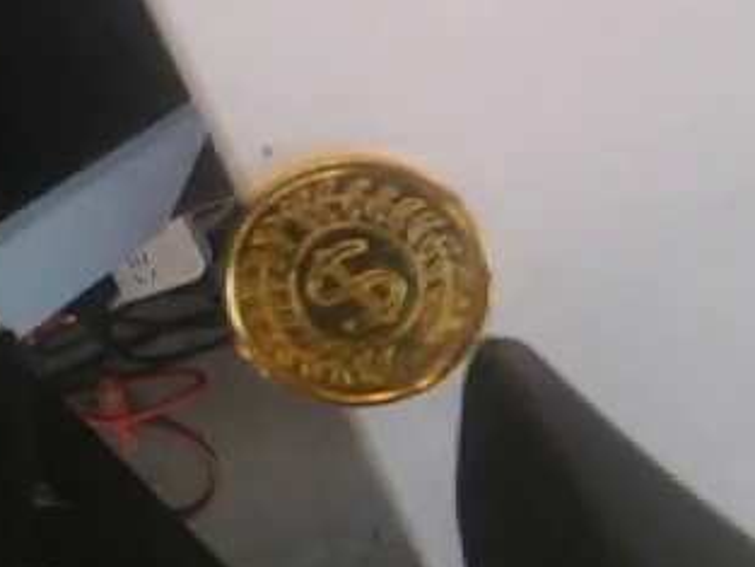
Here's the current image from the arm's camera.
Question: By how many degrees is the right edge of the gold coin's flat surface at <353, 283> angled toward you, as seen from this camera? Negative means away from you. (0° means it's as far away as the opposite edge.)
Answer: -4

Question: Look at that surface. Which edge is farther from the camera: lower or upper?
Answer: lower

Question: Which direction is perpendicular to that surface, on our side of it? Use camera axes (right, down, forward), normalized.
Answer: x=0.10, y=0.25, z=-0.96

